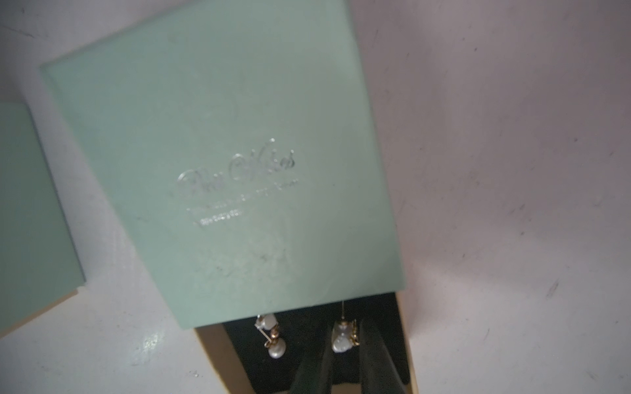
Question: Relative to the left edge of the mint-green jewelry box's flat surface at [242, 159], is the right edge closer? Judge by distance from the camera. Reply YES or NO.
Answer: YES

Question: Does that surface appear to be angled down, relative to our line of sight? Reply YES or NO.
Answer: YES

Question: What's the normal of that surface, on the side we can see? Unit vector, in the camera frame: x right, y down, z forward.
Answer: [-0.08, 0.29, -0.95]

